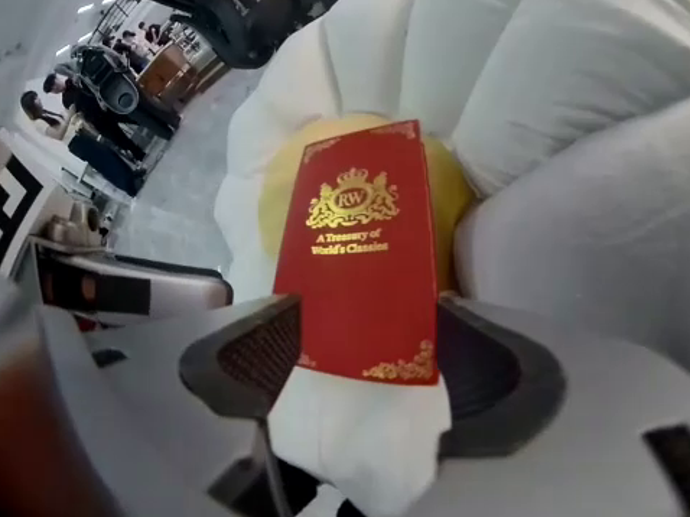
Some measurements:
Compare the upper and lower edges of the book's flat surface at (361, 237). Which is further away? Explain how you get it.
Normal (right, down, forward): (-0.43, -0.22, -0.87)
Result: The upper edge.
